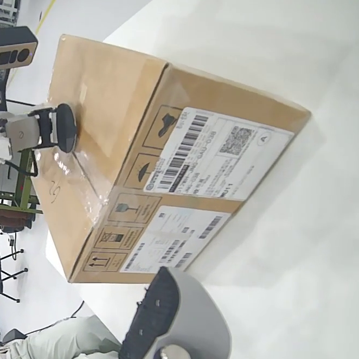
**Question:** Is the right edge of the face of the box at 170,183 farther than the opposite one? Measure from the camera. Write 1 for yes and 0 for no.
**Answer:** 1

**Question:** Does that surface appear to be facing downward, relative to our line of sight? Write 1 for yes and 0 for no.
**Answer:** 1

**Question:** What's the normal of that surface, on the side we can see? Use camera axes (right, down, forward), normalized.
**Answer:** [0.48, 0.49, -0.73]

